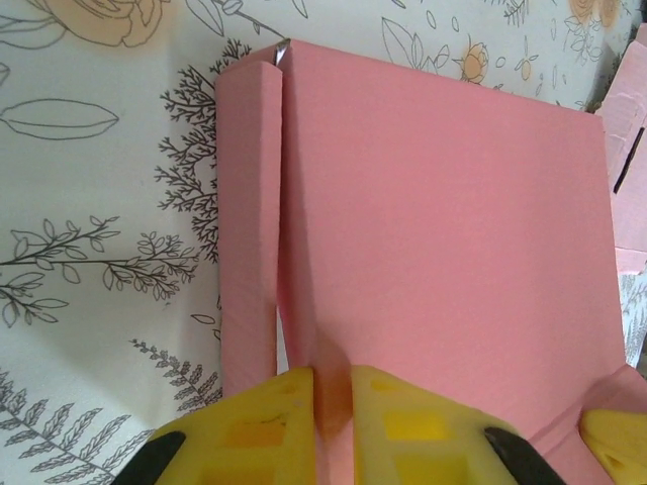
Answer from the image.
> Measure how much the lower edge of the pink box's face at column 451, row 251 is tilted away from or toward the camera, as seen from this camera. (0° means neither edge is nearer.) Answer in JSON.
{"direction": "away", "degrees": 1}
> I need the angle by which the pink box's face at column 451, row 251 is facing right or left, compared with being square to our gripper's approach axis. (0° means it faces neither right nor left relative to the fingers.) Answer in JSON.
{"direction": "right", "degrees": 40}
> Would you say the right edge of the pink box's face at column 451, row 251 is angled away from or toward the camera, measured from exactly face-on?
away
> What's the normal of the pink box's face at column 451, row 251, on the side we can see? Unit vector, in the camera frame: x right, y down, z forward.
x=0.59, y=0.00, z=-0.81
